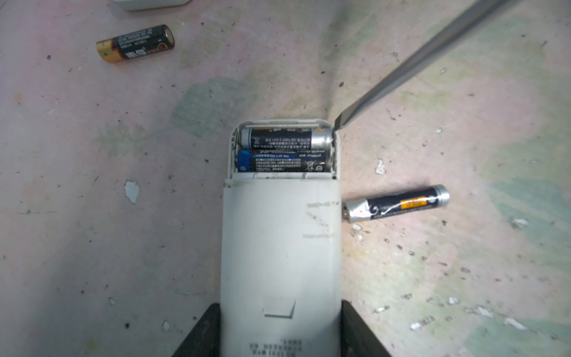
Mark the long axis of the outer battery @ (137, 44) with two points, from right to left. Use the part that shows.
(172, 34) and (99, 55)
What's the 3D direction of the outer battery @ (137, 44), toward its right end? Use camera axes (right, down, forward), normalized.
[0.99, -0.15, -0.07]
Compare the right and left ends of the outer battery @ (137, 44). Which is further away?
left
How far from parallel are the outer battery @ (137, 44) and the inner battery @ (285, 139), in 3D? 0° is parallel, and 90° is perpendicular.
10°
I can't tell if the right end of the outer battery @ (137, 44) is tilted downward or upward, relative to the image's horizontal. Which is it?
up
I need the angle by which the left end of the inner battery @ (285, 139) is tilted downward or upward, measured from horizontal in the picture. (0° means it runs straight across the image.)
0°
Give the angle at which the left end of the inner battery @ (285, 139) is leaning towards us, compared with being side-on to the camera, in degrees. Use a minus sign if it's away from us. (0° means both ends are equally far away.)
-2
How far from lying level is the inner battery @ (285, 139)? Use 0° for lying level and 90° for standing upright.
5°
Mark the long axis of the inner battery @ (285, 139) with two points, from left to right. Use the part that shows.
(240, 139) and (332, 140)
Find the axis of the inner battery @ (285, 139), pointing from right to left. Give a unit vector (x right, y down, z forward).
[-1.00, -0.02, 0.03]
